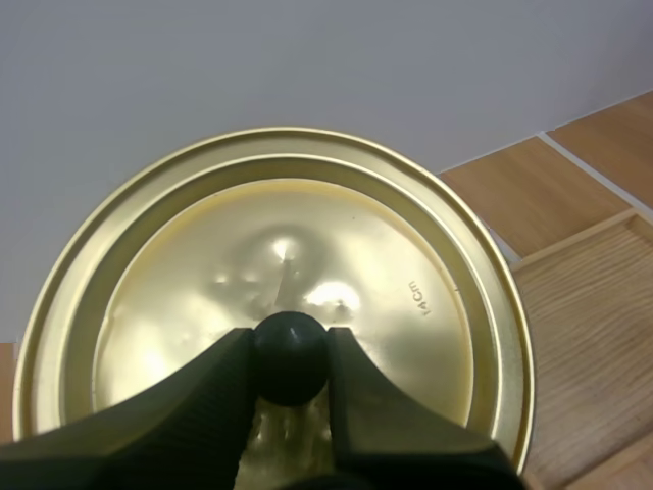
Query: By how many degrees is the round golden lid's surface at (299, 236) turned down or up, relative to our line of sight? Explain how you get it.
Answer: Normal (right, down, forward): [0.06, -0.26, -0.96]
Result: 17° up.
